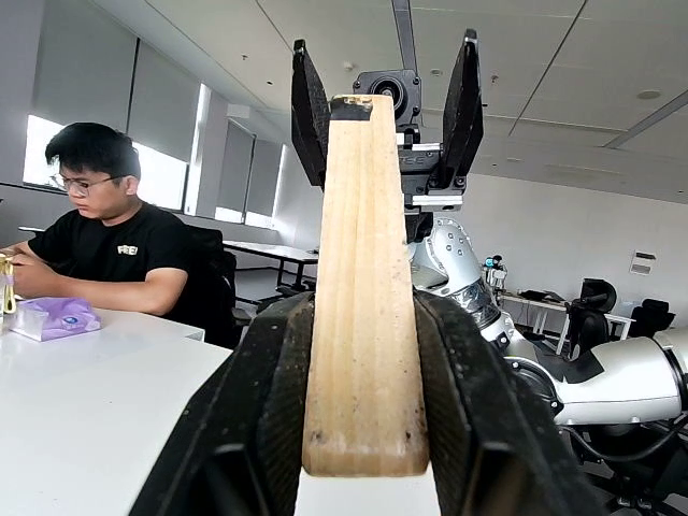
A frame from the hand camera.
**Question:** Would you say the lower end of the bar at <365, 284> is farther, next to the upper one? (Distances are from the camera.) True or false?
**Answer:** false

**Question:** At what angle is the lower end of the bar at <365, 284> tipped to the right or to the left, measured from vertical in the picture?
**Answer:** to the right by 1 deg

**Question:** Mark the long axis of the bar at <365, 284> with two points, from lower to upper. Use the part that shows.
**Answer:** <368, 477> and <363, 94>

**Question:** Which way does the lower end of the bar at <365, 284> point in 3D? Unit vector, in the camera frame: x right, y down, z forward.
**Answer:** (-0.03, 0.79, -0.61)

